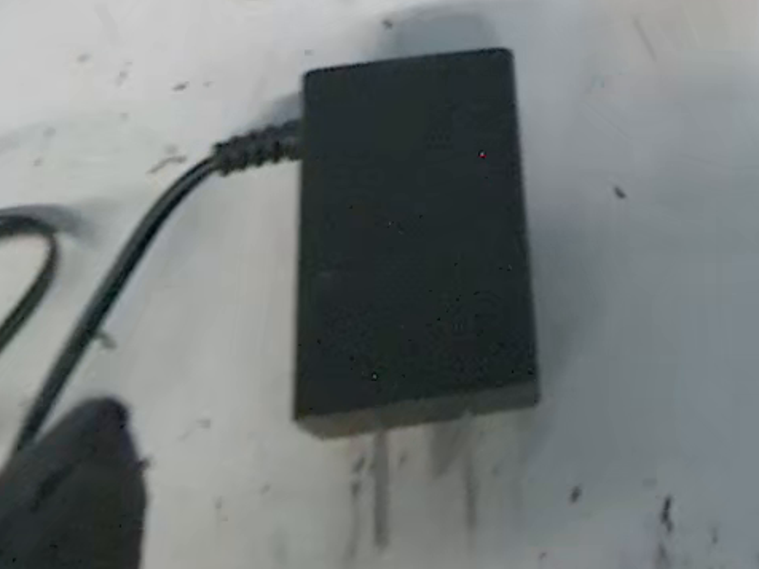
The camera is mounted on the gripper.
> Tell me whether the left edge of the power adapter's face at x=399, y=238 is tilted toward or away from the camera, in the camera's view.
Away
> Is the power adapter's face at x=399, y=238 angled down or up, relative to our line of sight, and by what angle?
Up by 12 deg
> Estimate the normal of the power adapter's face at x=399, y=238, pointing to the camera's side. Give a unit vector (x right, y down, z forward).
(-0.28, -0.17, -0.94)
